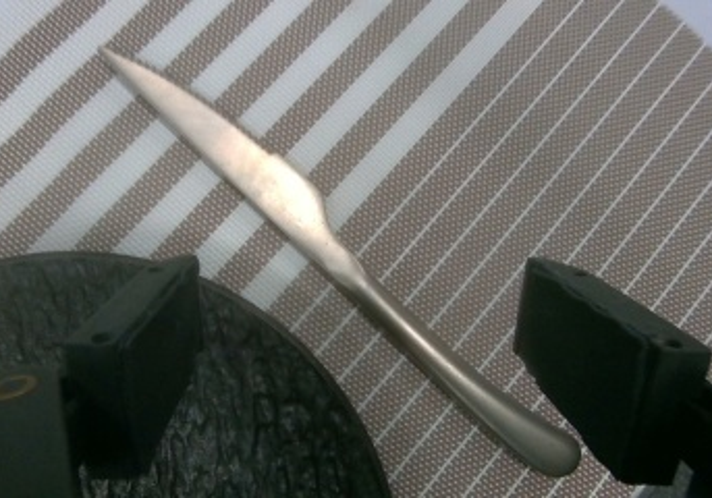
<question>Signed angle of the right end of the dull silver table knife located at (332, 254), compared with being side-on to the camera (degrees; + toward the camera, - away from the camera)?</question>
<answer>-1</answer>
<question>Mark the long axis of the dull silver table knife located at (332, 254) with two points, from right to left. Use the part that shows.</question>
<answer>(562, 481) and (112, 37)</answer>
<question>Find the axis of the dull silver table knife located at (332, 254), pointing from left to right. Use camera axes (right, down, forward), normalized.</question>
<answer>x=0.71, y=0.70, z=0.04</answer>
